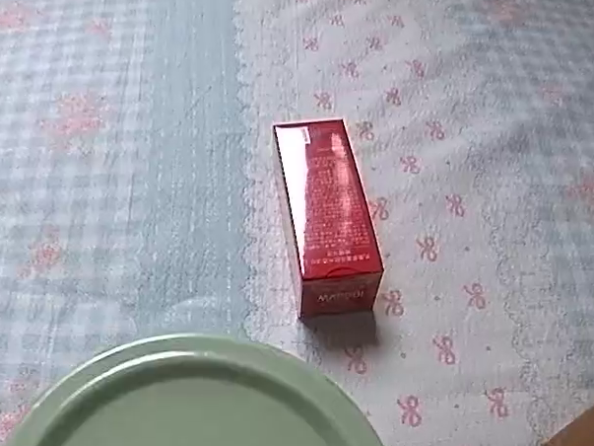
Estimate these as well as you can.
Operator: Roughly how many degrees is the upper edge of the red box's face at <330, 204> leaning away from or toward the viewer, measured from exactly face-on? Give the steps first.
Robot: Normal (right, down, forward): [0.03, -0.57, -0.82]
Result: Away from the viewer by 37°
